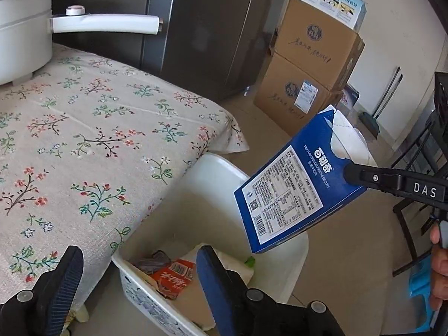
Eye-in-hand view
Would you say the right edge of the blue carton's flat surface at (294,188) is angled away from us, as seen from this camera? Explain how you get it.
Normal (right, down, forward): (-0.68, -0.20, -0.70)
Result: No
